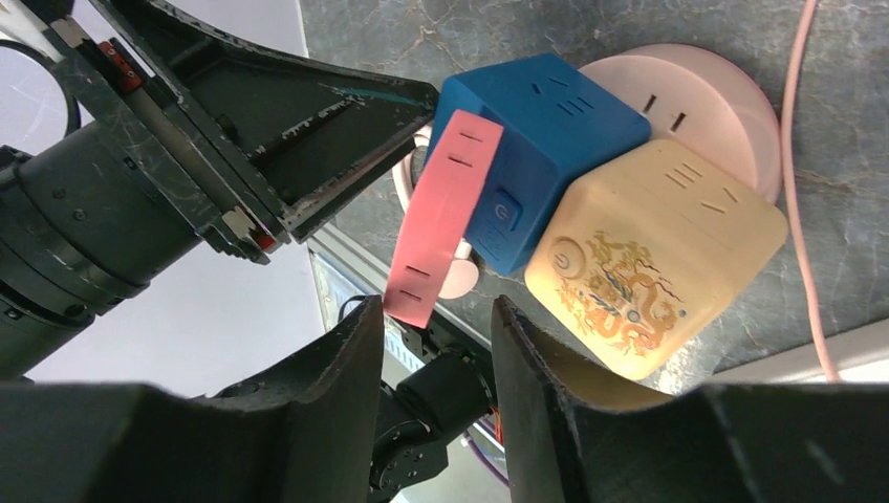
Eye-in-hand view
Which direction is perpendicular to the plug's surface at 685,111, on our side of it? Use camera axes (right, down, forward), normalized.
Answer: x=-0.74, y=0.31, z=-0.60
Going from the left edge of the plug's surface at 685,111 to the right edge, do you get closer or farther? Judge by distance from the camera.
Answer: Closer.
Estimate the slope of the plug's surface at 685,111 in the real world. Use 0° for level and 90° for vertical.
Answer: 5 deg.
